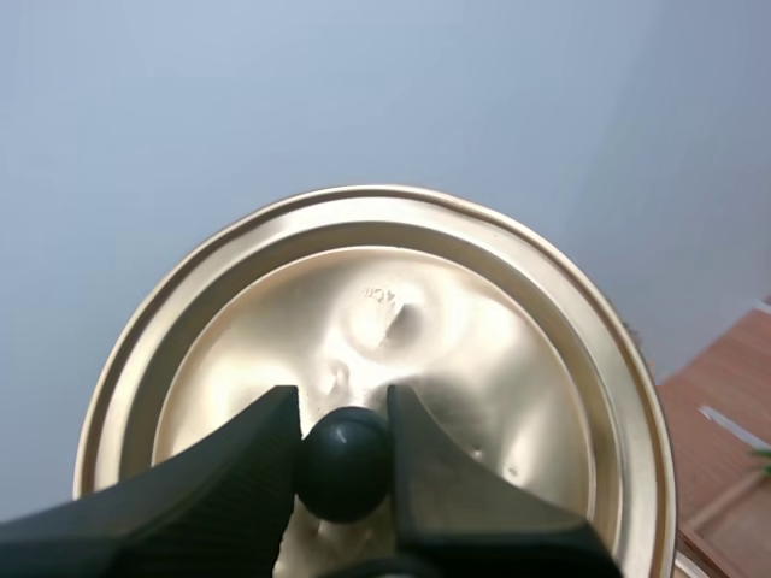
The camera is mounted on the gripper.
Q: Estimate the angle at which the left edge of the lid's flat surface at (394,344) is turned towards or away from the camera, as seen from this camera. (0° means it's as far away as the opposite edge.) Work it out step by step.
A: Normal (right, down, forward): x=-0.14, y=-0.19, z=-0.97
Result: 7 deg away from the camera
